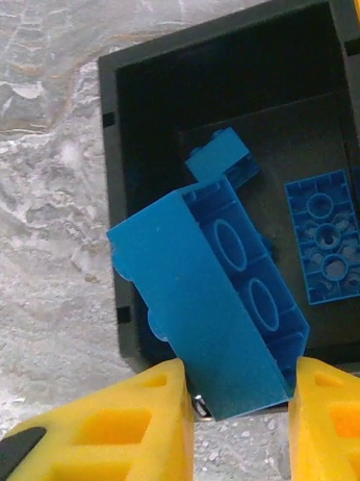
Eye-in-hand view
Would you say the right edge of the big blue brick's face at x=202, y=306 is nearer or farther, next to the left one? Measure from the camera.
Nearer

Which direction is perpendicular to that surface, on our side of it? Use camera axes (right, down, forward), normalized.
(-0.29, 0.06, -0.96)

